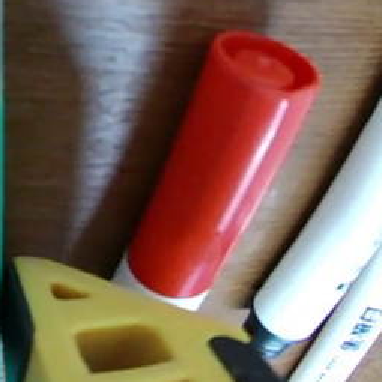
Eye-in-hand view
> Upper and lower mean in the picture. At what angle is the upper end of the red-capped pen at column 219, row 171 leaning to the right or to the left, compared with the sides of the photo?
24 degrees right
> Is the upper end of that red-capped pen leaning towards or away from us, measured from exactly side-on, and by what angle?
30 degrees towards
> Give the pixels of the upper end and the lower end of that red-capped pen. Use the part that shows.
column 271, row 37 and column 156, row 299
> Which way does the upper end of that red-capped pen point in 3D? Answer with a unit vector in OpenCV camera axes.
[0.32, -0.79, -0.52]
